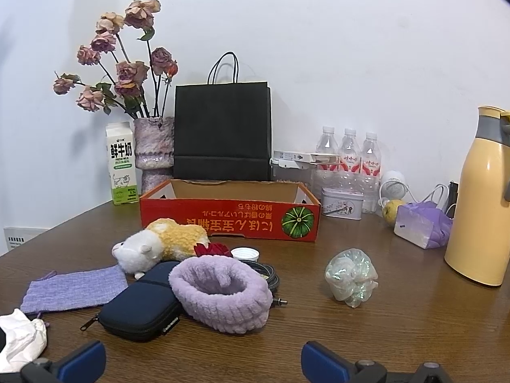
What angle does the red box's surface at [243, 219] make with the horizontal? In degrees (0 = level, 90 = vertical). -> 88 degrees
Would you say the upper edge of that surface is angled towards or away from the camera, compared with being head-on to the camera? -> towards the camera
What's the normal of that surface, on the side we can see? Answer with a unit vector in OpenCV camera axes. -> [0.02, 0.23, -0.97]
